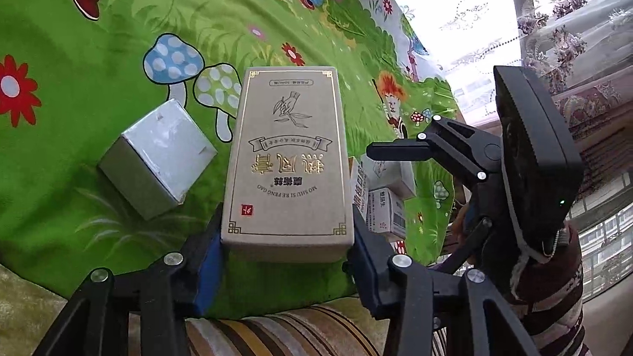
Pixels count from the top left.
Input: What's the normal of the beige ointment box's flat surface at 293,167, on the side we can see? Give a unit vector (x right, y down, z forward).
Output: [0.06, -0.41, -0.91]
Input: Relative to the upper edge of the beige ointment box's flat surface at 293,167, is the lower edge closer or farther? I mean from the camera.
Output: closer
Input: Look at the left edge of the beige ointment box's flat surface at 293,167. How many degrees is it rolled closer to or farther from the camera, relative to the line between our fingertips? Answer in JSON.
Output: {"direction": "farther", "degrees": 3}
